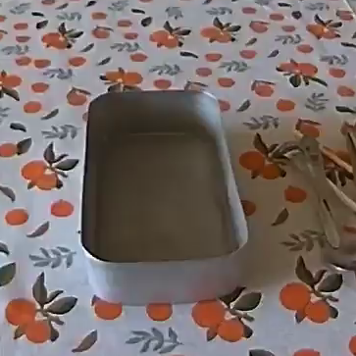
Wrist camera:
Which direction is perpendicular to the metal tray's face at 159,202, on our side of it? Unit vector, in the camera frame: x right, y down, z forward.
[0.01, -0.71, -0.70]
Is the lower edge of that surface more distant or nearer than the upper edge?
nearer
